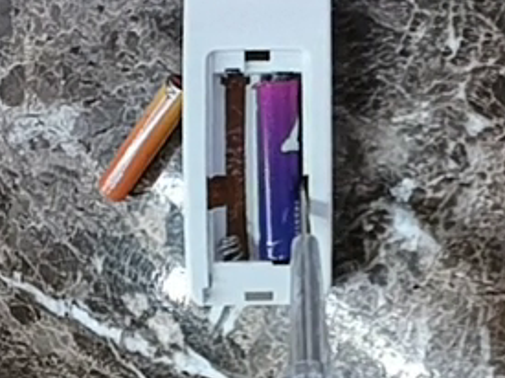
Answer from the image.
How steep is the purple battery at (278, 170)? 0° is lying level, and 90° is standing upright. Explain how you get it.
Ends: lower (278, 261); upper (279, 79)
Axis, upper to lower (right, down, forward): [0.00, 1.00, 0.04]
Up: [-0.49, 0.03, -0.87]
Result: 0°
